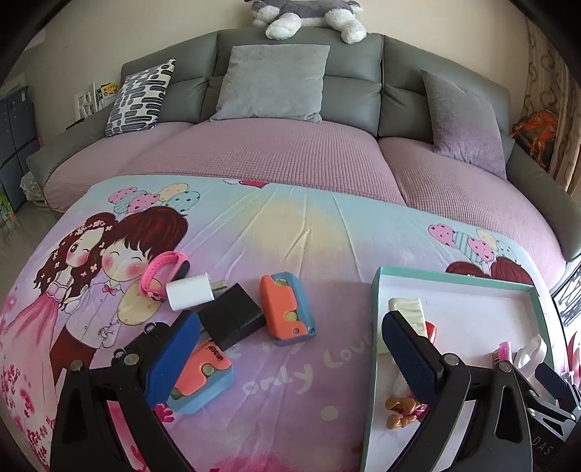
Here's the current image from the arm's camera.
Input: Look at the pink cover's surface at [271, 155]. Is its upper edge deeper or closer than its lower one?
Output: Deeper
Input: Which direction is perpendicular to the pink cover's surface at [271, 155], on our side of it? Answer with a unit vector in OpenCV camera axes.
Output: x=0.04, y=-0.68, z=-0.73
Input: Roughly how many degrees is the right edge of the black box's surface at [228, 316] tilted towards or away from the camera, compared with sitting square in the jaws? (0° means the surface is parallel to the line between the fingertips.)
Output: 0 degrees
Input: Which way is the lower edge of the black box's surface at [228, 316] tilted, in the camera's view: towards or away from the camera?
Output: Towards
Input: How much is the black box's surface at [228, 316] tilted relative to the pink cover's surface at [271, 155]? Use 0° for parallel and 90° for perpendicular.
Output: 3 degrees
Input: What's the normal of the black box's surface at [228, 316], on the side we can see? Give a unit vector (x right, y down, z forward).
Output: x=0.01, y=-0.65, z=-0.76
